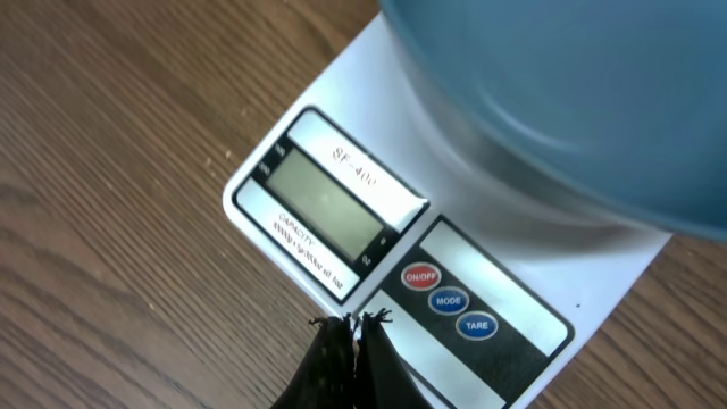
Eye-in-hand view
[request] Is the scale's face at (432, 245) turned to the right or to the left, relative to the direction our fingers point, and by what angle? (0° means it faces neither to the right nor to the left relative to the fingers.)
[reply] 8° to the left
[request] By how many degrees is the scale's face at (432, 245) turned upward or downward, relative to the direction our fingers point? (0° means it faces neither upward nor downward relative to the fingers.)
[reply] 29° upward
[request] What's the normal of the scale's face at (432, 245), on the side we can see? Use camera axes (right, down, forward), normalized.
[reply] x=-0.12, y=-0.07, z=-0.99
